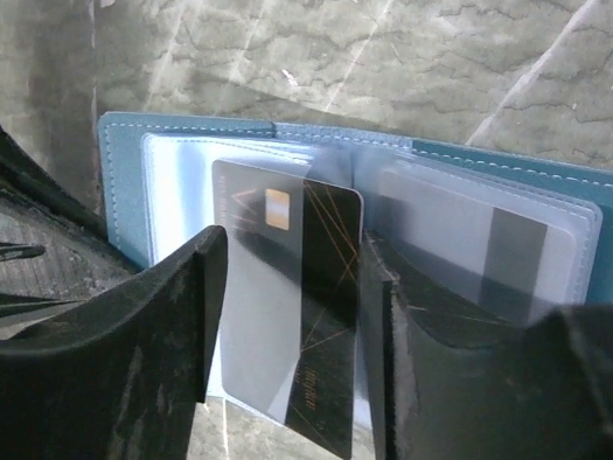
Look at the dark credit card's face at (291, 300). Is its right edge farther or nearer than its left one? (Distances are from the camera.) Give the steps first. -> Normal (right, down, forward): (-0.50, 0.28, -0.82)
Result: nearer
